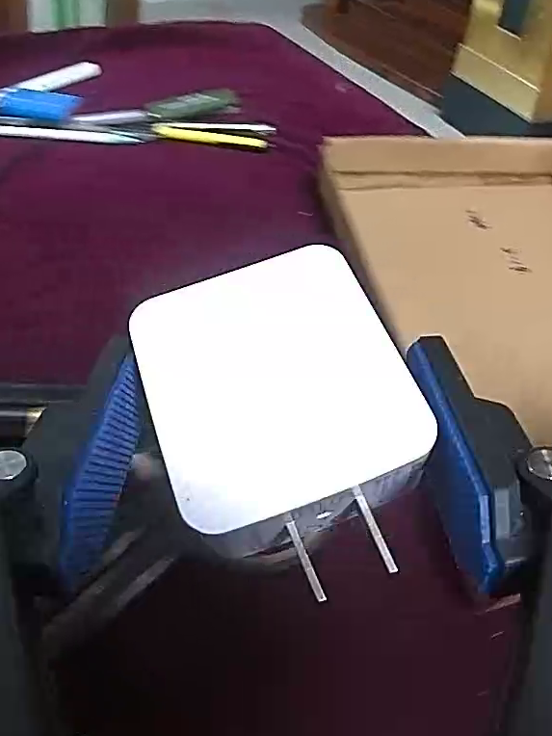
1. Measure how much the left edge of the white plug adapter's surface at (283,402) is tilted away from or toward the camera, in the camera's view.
4° away from the camera.
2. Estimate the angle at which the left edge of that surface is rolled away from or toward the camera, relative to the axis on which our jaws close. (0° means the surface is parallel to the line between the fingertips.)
5° away from the camera.
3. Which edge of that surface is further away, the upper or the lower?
The upper edge.
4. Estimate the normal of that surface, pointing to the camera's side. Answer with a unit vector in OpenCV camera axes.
x=-0.07, y=-0.50, z=-0.86
